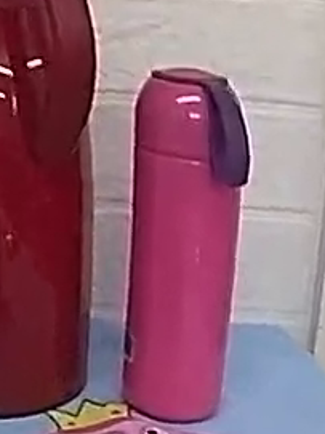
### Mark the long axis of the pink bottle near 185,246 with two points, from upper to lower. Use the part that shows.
192,68 and 166,423

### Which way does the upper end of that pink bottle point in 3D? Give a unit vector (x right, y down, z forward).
[0.08, -0.95, -0.30]

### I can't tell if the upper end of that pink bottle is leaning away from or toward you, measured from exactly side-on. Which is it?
Toward

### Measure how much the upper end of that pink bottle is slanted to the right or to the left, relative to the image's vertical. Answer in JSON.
{"direction": "right", "degrees": 4}

